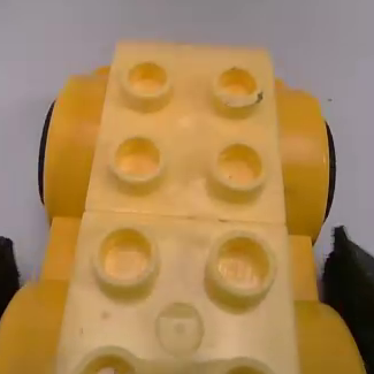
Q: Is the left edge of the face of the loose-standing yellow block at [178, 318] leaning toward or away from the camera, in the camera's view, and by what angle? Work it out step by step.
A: Normal (right, down, forward): [0.06, -0.45, -0.89]
Result: toward the camera by 3°
